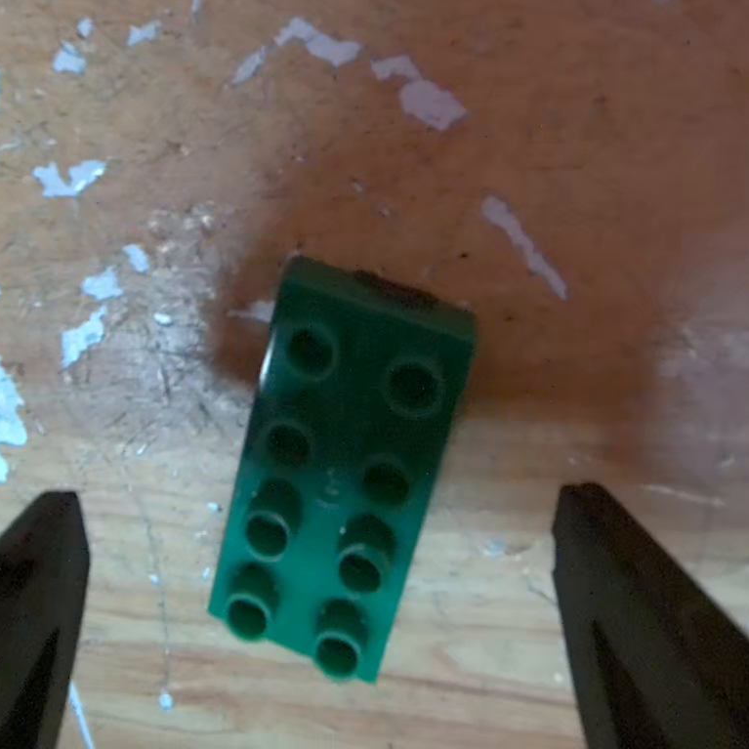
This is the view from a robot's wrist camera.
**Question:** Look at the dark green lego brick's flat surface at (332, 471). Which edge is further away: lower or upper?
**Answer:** the lower edge

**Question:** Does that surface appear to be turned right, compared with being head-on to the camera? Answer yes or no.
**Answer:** no

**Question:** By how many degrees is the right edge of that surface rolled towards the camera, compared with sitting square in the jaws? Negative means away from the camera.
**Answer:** 11

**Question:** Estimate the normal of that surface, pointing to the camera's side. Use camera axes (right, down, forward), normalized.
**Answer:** [-0.13, 0.48, -0.87]

